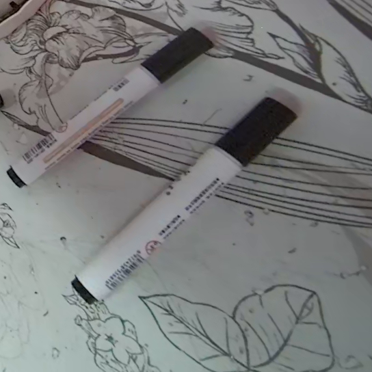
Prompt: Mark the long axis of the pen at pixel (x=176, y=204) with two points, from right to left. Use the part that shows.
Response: (x=284, y=104) and (x=79, y=295)

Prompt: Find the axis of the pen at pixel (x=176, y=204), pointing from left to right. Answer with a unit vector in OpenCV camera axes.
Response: [0.67, -0.74, 0.03]

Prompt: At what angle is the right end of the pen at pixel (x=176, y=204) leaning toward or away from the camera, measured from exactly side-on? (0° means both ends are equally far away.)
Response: 0°

